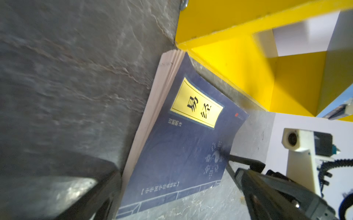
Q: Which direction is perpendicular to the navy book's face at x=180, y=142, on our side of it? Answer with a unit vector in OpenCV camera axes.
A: [0.66, 0.24, -0.71]
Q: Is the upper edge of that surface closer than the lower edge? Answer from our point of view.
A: yes
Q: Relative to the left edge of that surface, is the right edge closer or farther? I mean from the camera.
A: farther
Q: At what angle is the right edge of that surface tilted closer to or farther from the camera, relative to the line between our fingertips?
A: farther by 41°
